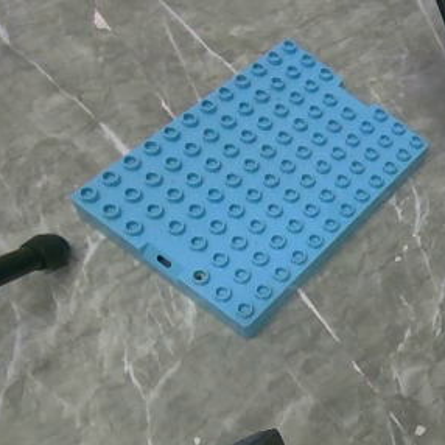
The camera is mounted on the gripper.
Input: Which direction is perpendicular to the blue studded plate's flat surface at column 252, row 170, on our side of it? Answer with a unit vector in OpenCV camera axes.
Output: x=-0.05, y=-0.55, z=-0.84
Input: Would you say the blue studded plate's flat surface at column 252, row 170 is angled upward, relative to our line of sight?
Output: Yes
